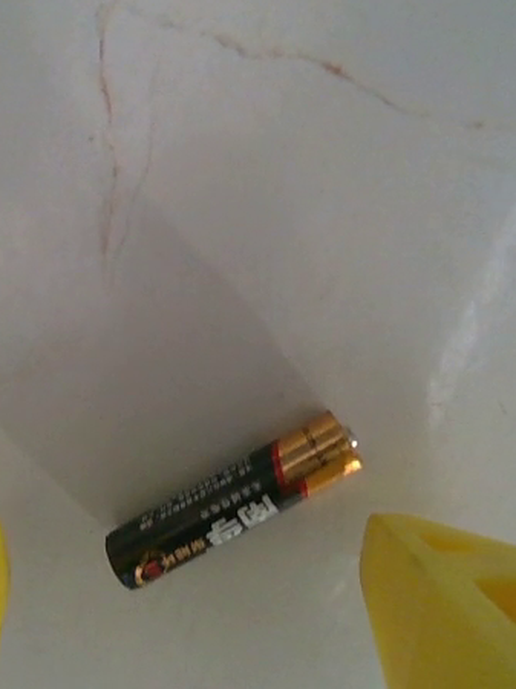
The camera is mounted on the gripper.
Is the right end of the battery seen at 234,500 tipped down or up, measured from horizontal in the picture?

up

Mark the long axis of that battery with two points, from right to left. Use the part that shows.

354,436 and 111,565

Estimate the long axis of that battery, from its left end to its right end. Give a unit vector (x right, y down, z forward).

(0.87, -0.50, -0.03)

